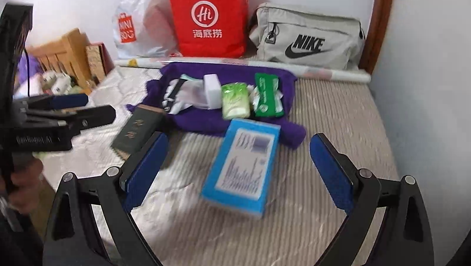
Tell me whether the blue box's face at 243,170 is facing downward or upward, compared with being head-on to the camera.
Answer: up
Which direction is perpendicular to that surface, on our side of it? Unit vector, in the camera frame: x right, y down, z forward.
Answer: [-0.04, -0.58, -0.81]
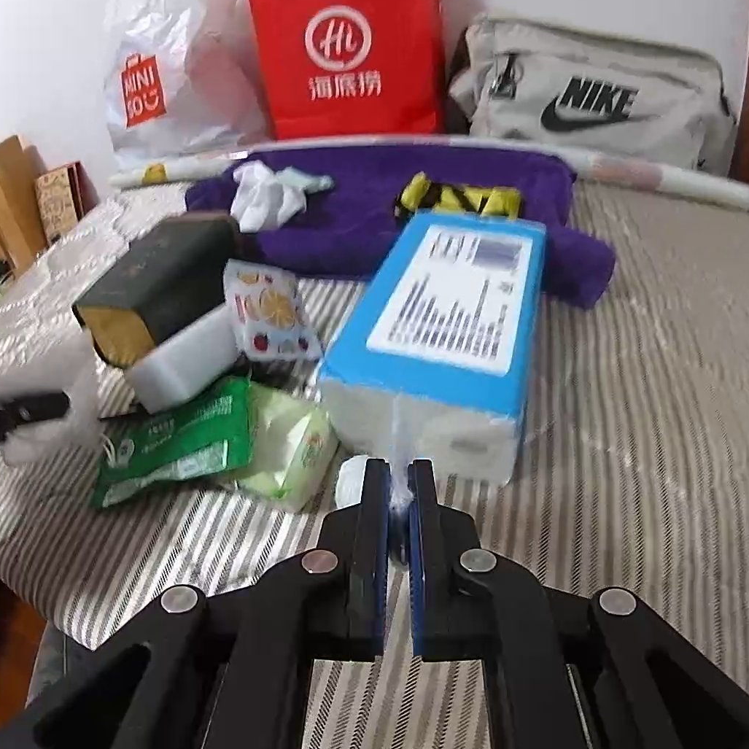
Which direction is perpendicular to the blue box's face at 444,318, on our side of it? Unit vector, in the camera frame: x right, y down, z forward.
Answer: [-0.11, -0.67, -0.73]
